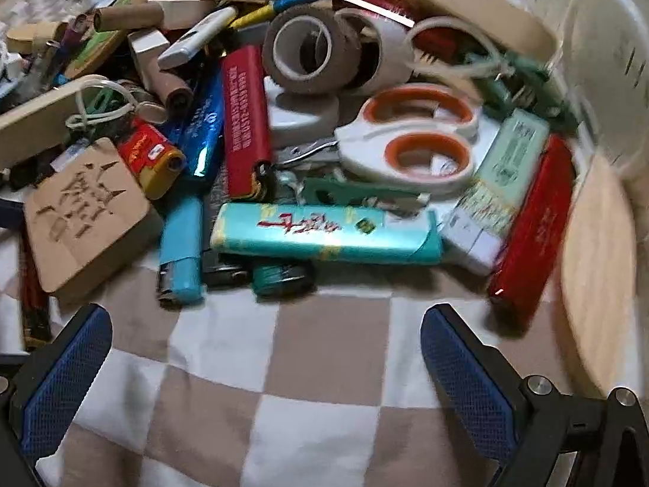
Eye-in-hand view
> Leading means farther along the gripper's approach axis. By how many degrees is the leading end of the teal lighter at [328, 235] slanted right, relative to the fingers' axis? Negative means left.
-73
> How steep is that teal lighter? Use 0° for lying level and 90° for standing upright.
3 deg.
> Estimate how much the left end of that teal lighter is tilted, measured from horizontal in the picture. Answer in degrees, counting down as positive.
-5
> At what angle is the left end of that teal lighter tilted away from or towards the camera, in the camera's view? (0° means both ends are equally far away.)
7 deg away from the camera.
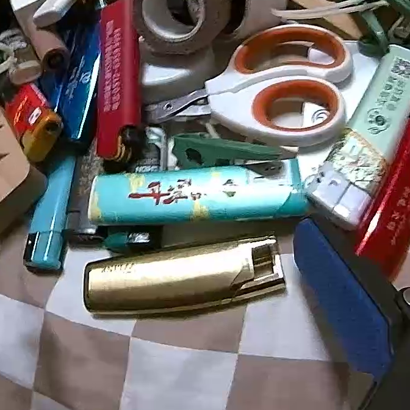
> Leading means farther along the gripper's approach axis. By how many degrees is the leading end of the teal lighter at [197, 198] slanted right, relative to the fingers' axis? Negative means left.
-71
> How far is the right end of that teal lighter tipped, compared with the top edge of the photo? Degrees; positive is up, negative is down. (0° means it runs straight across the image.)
0
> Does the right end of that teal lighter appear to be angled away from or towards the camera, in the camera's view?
Towards the camera.
